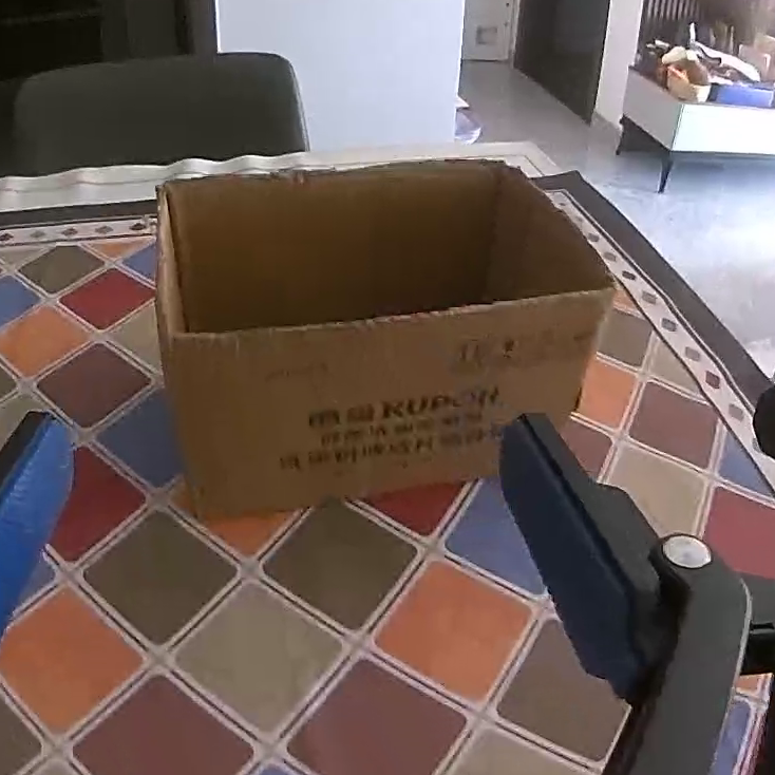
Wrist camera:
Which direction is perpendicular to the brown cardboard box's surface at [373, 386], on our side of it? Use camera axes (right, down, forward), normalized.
x=0.25, y=0.73, z=-0.64
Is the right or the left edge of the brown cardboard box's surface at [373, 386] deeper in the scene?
Right.
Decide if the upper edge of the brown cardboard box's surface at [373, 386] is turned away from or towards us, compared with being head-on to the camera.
Towards.
